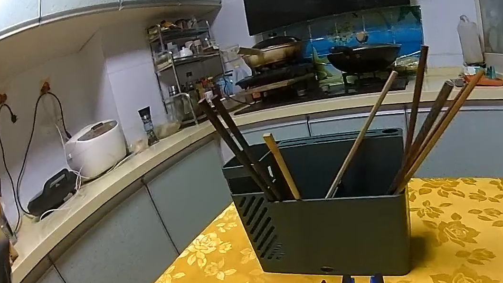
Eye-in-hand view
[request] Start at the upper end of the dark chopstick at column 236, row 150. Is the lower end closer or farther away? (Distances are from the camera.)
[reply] farther away
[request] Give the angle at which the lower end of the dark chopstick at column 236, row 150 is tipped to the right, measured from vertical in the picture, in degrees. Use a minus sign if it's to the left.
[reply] 36
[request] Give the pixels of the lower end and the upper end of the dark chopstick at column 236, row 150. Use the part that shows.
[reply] column 273, row 200 and column 200, row 99
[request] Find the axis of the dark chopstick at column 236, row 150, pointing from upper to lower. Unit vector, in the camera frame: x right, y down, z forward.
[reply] x=0.51, y=0.74, z=0.44
